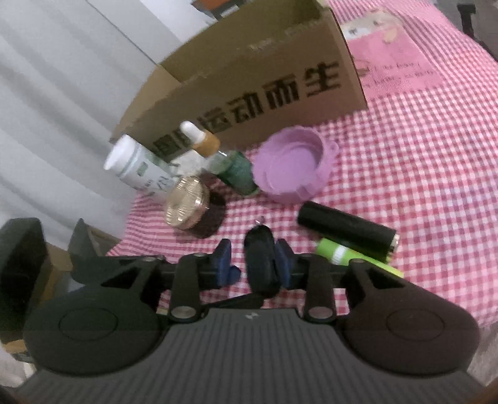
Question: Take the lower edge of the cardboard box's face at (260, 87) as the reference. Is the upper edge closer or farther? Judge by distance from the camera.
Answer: Closer

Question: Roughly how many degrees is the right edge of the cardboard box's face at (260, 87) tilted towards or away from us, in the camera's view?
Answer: Towards by 3°

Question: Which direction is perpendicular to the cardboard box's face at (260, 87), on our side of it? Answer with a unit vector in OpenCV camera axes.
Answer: x=-0.07, y=0.90, z=-0.42

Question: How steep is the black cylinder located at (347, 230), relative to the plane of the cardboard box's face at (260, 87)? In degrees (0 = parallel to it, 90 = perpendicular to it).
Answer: 32°

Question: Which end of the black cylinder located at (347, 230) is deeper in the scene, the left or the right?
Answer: Left

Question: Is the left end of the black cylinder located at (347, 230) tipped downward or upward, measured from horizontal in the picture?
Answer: Up

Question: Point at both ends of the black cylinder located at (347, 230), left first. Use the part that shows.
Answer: (299, 210) and (395, 250)

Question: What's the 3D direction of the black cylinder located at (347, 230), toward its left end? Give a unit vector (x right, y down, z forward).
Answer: x=-0.66, y=-0.32, z=0.68

